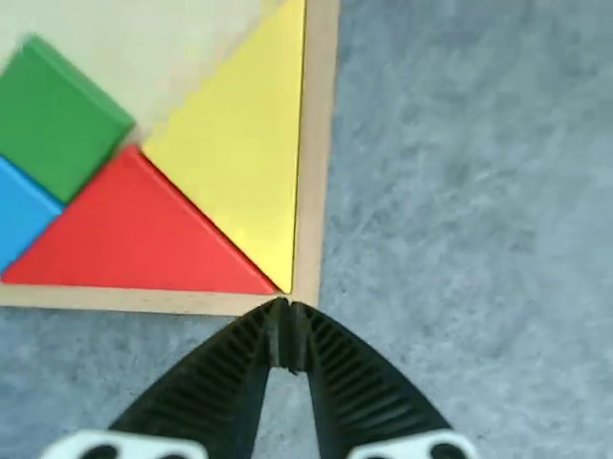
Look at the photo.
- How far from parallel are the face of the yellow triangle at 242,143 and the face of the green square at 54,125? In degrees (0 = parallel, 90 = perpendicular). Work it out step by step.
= Normal (right, down, forward): (0.03, 0.25, -0.97)
Other normal: (-0.04, 0.31, -0.95)
Result: 6°.
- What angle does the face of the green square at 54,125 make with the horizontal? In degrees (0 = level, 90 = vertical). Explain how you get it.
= Normal (right, down, forward): (-0.04, 0.31, -0.95)
Up: (-0.01, 0.33, -0.95)
Result: 2°.
